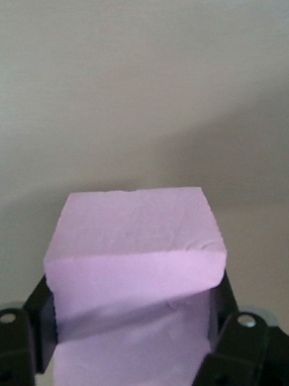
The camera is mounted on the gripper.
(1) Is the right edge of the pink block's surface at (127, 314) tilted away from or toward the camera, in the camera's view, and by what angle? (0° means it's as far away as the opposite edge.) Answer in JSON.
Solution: {"direction": "away", "degrees": 3}
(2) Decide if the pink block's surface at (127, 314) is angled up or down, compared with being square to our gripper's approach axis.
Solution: Down
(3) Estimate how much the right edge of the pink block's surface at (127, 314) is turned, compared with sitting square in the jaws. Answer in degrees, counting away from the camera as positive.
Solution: 6
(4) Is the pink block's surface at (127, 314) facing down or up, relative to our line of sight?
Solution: Down
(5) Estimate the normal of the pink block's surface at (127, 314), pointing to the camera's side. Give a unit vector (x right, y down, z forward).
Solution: (0.07, 0.39, -0.92)
